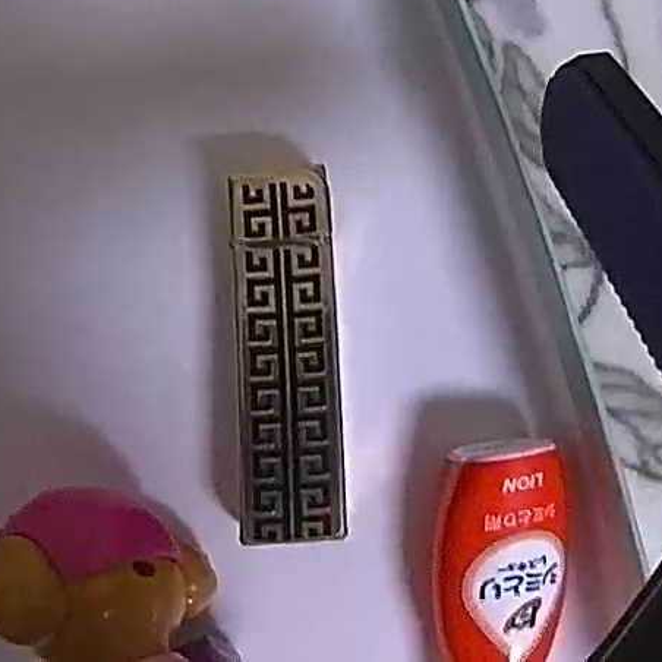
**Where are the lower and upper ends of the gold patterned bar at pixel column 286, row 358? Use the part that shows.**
column 296, row 543 and column 272, row 170

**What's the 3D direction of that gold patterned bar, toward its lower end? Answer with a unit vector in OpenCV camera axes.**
(0.09, 1.00, -0.02)

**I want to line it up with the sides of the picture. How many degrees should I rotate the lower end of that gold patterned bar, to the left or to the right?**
turn it 4 degrees left

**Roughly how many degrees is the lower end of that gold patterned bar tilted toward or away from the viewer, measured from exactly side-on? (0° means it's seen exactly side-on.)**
0 degrees

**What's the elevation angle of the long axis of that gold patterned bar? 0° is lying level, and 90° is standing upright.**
1 degree

